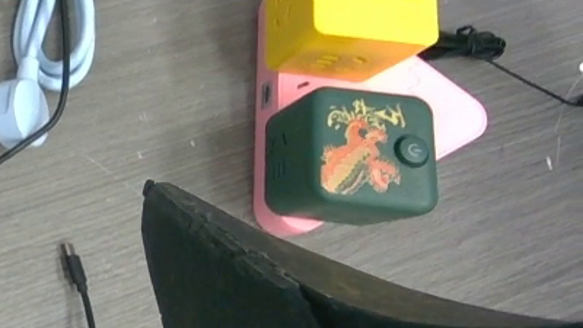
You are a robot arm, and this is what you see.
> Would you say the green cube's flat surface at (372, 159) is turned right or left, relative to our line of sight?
right
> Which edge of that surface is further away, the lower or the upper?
the upper edge
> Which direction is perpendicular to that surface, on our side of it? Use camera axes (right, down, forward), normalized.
x=0.42, y=-0.19, z=-0.89
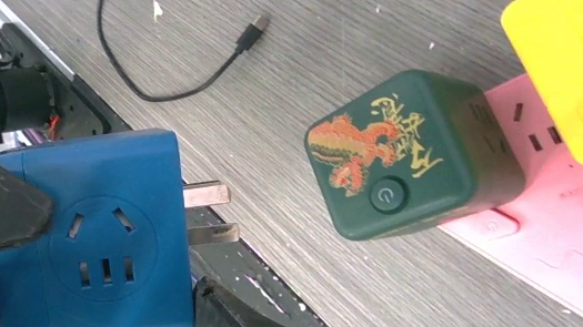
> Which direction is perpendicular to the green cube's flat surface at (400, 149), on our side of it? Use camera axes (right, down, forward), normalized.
x=-0.57, y=-0.02, z=-0.82
